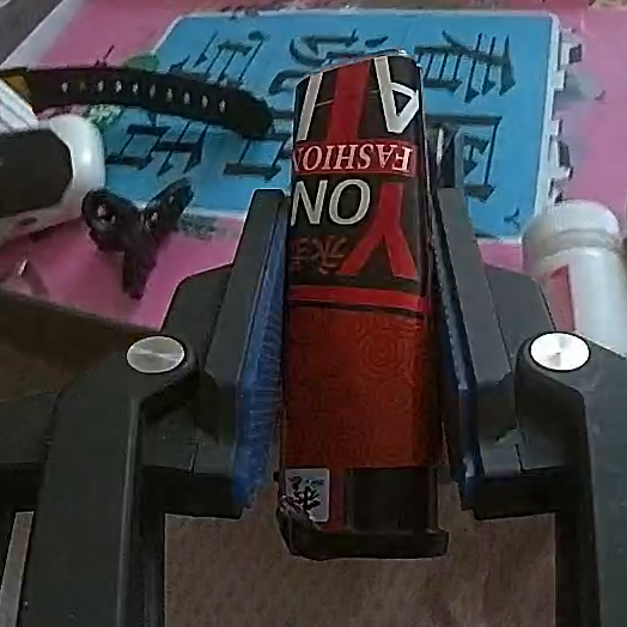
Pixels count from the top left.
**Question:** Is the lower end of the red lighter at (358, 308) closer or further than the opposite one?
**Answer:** closer

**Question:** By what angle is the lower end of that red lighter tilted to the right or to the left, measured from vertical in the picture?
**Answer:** 0 deg

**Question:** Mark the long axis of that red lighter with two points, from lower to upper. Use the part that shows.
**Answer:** (360, 559) and (357, 53)

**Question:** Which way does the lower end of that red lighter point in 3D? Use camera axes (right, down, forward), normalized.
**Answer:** x=-0.02, y=0.97, z=-0.22

